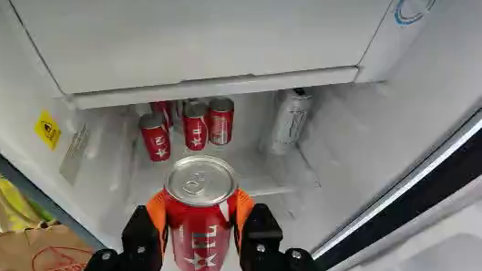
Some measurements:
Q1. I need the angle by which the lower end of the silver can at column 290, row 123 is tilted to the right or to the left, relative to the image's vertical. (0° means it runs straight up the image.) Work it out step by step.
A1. Ends: lower column 278, row 156; upper column 302, row 88
Result: 19° left

